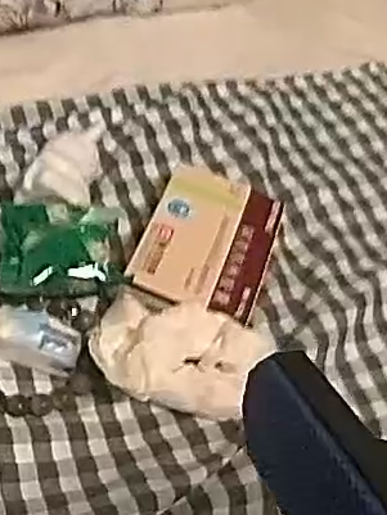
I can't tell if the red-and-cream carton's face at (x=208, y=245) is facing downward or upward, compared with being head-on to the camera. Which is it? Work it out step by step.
Normal (right, down, forward): x=0.24, y=-0.63, z=-0.74
Result: Upward.
